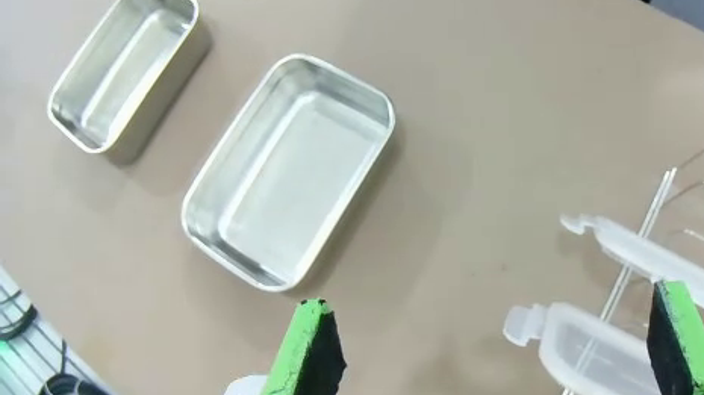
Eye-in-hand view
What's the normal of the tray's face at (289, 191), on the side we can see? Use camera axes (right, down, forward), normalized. [-0.23, -0.27, -0.93]
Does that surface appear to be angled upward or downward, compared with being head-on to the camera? up
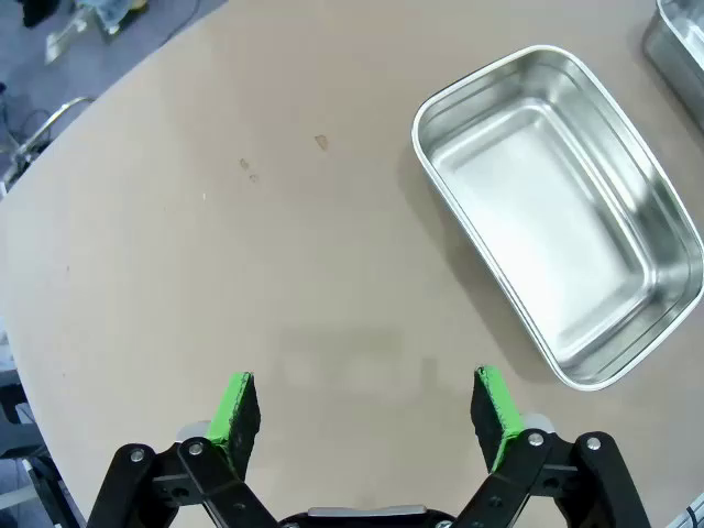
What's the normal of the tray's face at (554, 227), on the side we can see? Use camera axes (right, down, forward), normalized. [-0.16, -0.11, -0.98]
